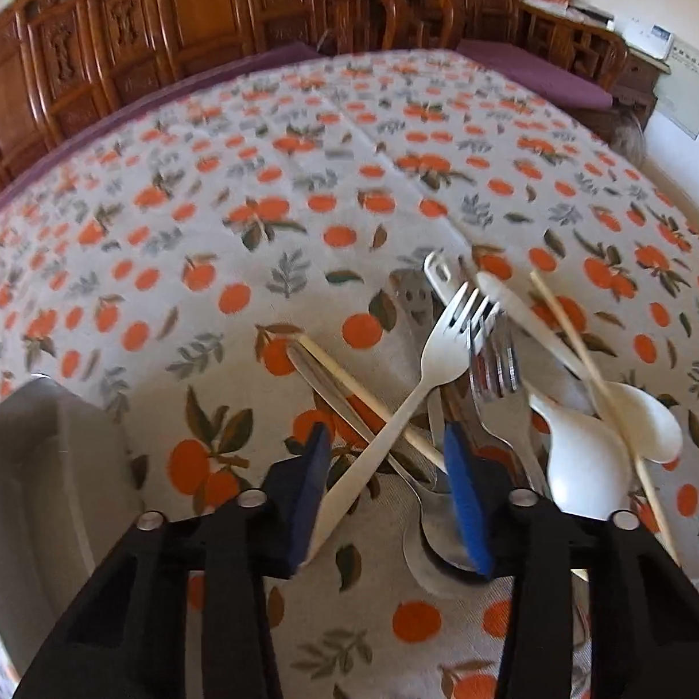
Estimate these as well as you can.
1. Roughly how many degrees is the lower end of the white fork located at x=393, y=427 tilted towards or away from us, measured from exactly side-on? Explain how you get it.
Ends: lower x=298, y=554; upper x=484, y=294
Axis, upper to lower (right, down, forward): (-0.61, 0.76, -0.24)
Result: towards by 10°
